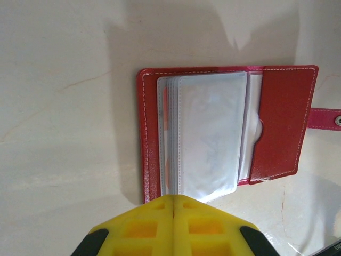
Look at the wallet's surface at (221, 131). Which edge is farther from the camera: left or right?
The right edge

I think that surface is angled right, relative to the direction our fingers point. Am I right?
Yes

